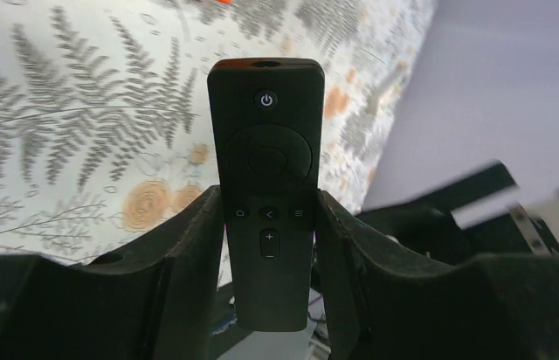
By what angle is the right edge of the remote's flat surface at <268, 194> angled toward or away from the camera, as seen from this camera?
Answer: 1 degree away
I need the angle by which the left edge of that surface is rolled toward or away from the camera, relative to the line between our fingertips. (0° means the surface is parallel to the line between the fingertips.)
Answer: 2 degrees toward
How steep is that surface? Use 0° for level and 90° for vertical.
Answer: 53 degrees
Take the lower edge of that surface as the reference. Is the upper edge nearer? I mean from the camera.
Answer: Yes
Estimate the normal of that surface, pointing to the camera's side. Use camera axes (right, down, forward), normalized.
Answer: [0.04, 0.57, -0.82]
